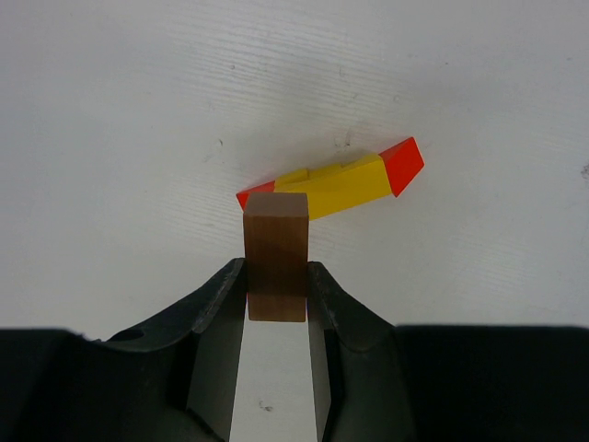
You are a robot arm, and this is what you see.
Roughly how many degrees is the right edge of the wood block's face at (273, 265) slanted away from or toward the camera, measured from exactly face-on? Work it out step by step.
Normal (right, down, forward): x=-0.02, y=0.40, z=-0.92
Result: Toward by 5°.
